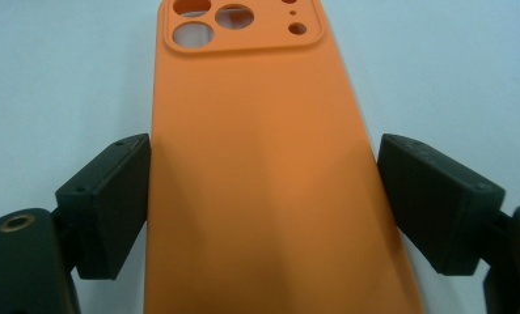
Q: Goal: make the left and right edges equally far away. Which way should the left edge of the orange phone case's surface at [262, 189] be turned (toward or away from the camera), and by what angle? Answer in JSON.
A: {"turn": "away", "degrees": 4}
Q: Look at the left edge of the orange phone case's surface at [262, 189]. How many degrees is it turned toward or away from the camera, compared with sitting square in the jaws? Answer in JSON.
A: {"direction": "none", "degrees": 0}
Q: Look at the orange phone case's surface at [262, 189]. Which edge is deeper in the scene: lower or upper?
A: Upper
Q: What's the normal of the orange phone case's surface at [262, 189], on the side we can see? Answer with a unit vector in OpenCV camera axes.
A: (0.06, -0.40, -0.91)
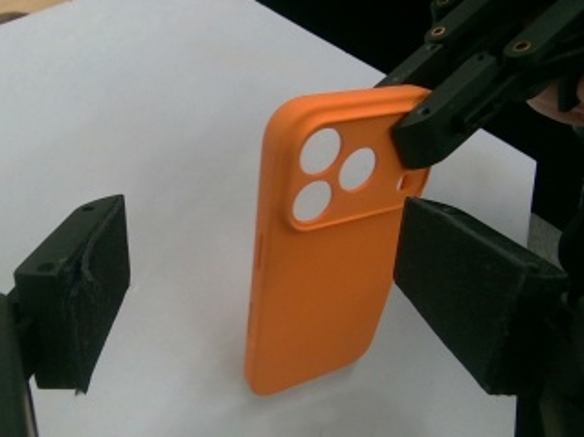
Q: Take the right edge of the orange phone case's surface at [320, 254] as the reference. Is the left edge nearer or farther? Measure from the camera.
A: Nearer
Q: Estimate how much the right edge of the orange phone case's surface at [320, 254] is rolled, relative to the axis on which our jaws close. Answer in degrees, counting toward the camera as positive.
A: -23
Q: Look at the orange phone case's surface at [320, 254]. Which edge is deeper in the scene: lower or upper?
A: Lower
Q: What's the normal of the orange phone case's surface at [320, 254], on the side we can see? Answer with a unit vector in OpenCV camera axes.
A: (0.51, 0.51, -0.69)
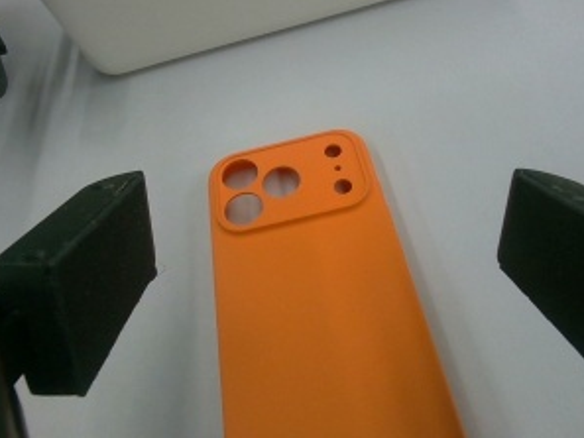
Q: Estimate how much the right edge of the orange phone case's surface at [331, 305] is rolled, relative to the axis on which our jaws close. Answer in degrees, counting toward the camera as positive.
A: 10
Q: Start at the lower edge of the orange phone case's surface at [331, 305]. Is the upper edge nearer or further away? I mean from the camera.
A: Further away
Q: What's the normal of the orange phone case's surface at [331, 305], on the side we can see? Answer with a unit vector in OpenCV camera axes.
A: (-0.17, -0.49, -0.86)
